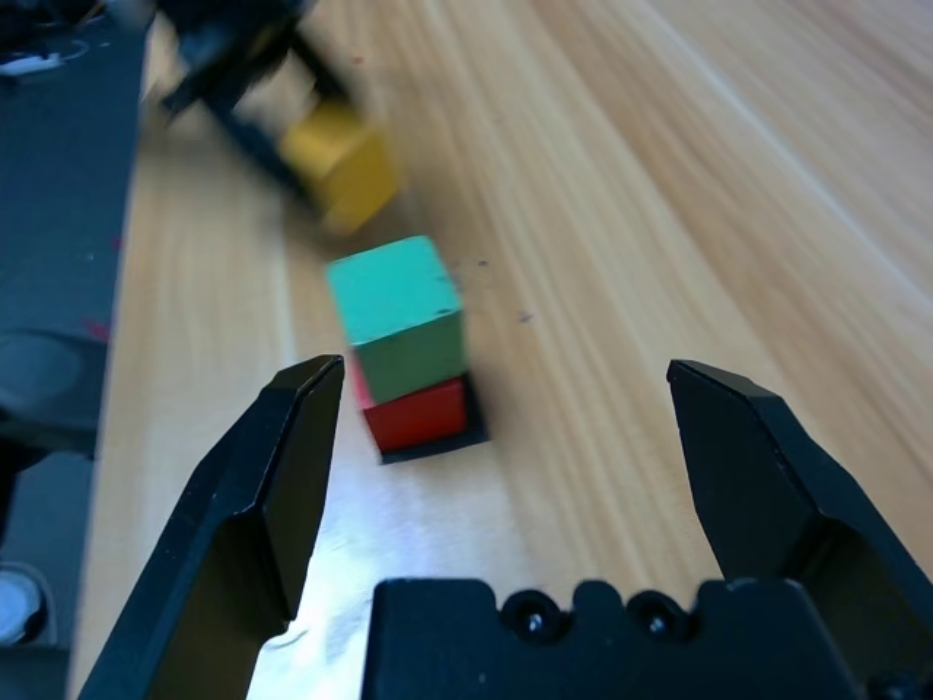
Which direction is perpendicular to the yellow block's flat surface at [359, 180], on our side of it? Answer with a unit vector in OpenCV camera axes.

(0.75, 0.44, -0.48)

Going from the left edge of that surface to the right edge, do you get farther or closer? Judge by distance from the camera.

farther

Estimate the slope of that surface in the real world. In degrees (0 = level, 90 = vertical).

85°

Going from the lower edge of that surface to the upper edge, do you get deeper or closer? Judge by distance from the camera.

closer

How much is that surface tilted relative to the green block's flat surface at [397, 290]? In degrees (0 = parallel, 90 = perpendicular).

86°

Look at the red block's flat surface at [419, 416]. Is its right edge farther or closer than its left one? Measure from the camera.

farther

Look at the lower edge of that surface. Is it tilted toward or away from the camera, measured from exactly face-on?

away from the camera

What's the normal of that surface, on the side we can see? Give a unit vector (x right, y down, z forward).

(0.27, 0.76, -0.59)

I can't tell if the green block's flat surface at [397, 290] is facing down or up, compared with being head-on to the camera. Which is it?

up

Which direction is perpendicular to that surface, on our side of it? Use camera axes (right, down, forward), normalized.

(-0.07, -0.59, -0.81)

